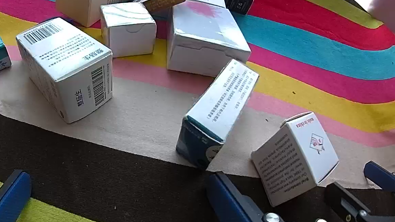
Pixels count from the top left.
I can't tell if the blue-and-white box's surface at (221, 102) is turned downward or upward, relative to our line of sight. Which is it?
Upward
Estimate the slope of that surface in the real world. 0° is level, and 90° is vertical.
3 degrees
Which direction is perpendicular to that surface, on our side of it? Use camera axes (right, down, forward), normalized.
(0.26, -0.59, -0.77)
